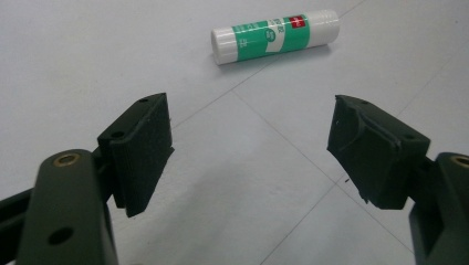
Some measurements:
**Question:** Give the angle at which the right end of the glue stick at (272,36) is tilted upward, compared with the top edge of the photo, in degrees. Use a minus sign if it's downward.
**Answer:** 11

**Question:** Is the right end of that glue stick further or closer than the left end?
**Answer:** further

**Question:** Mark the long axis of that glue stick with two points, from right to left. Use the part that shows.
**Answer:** (338,24) and (212,48)

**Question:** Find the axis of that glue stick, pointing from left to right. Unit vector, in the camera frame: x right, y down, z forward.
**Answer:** [0.96, -0.24, 0.14]

